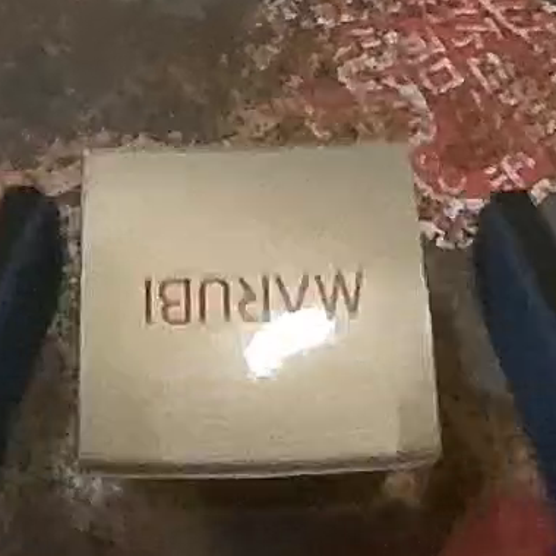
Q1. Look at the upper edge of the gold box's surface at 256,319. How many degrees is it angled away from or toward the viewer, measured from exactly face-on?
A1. away from the viewer by 13°

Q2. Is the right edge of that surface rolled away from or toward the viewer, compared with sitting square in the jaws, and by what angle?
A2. away from the viewer by 1°

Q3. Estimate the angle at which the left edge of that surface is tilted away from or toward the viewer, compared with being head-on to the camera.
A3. toward the viewer by 1°

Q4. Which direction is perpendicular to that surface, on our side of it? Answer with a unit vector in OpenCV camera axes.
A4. x=0.03, y=-0.27, z=-0.96

